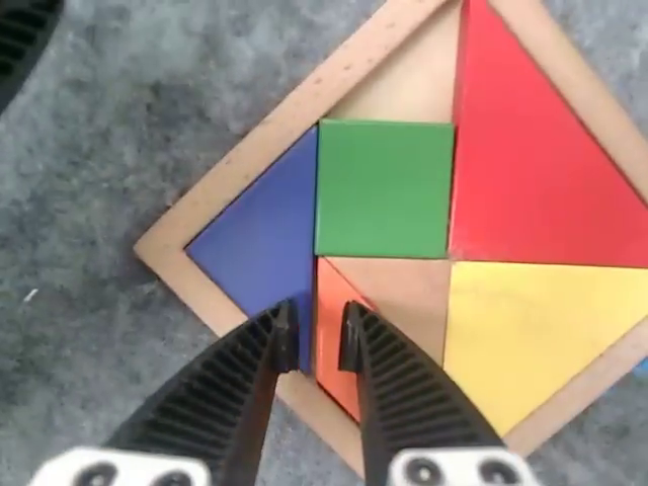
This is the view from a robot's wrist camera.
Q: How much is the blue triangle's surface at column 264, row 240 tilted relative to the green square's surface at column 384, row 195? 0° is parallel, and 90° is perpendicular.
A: 2 deg
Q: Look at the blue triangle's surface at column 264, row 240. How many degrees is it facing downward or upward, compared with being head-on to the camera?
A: Downward by 7 deg
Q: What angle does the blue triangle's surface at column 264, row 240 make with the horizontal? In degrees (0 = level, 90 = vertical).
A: 3 deg
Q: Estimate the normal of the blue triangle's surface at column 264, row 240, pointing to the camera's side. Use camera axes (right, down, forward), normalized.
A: [0.04, 0.13, -0.99]
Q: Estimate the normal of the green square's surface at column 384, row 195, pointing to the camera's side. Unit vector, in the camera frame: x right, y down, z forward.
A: [0.01, 0.10, -0.99]
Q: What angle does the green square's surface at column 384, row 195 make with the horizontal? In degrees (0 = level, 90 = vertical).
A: 2 deg
